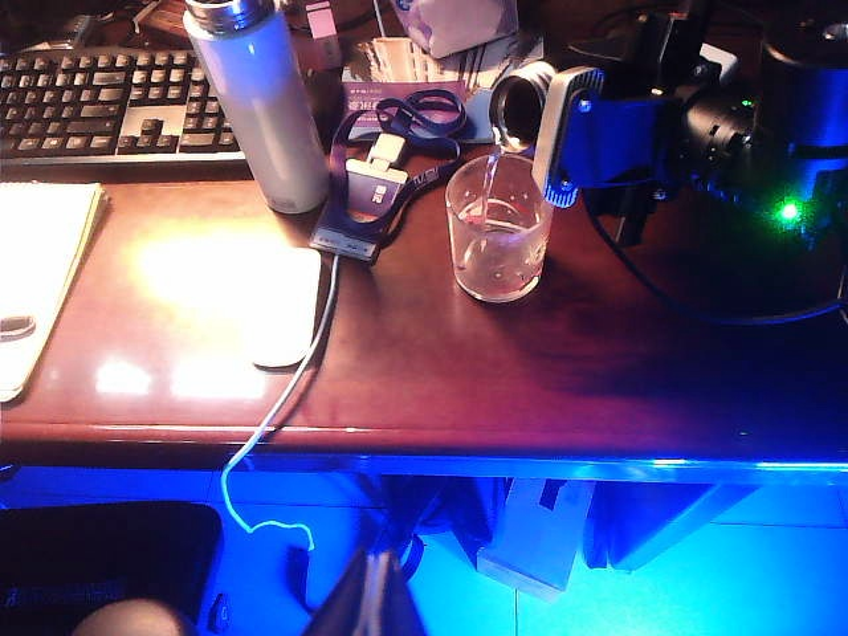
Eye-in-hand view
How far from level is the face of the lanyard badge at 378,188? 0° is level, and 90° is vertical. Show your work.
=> Normal (right, down, forward): [-0.09, -0.47, -0.88]
Up: [-0.08, -0.48, -0.87]
Result: 1°
